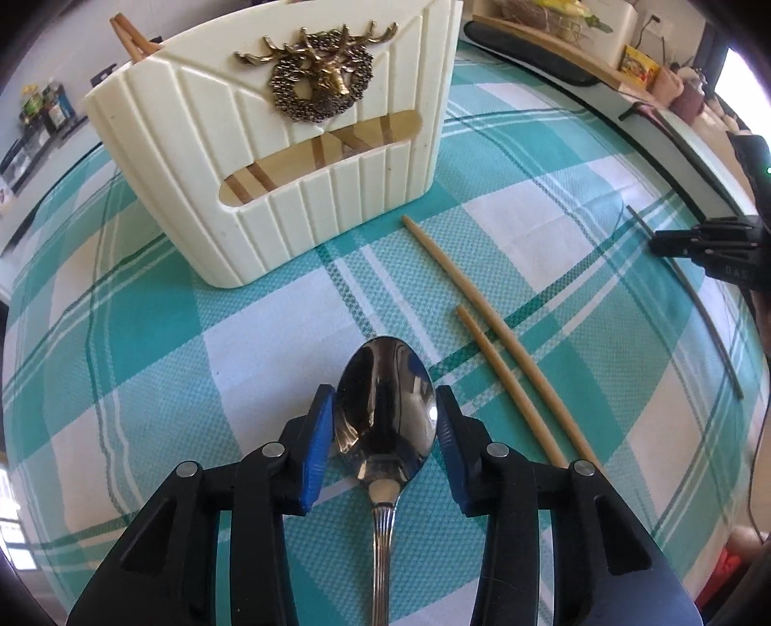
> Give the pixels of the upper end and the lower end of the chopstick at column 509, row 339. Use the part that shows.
column 403, row 215 and column 598, row 473
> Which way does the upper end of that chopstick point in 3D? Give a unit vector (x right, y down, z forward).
[-0.54, -0.76, 0.35]
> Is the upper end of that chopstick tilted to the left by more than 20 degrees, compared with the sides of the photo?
Yes
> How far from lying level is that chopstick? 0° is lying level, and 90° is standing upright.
1 degree
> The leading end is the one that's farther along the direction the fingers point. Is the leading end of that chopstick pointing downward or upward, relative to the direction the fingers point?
Up
